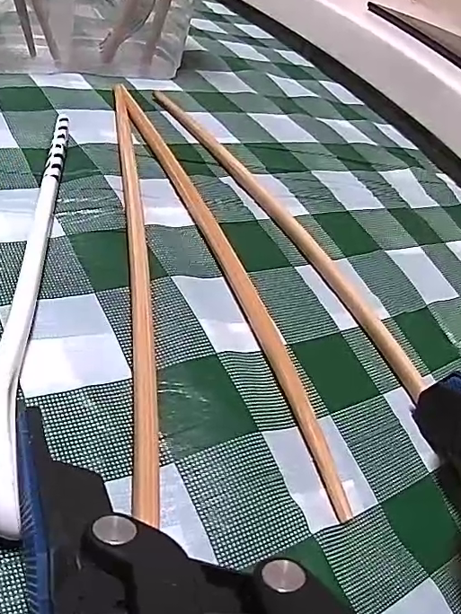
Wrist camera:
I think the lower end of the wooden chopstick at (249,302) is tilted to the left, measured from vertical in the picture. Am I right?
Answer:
no
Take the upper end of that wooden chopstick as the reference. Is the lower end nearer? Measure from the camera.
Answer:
yes
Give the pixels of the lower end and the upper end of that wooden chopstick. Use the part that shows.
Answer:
(347,520) and (125,95)
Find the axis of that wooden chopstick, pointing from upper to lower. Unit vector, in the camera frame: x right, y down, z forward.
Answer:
[0.37, 0.72, -0.58]
